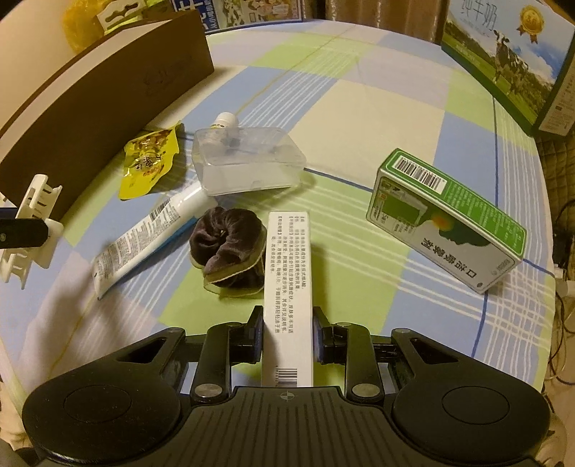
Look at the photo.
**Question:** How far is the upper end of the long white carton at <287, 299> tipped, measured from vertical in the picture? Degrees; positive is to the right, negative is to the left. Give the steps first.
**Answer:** Ends: upper <288, 211>; lower <286, 387>
Result: 1

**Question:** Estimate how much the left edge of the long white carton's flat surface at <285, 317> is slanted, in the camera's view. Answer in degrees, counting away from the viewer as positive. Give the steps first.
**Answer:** Normal (right, down, forward): (-0.02, -0.50, -0.86)
Result: 1

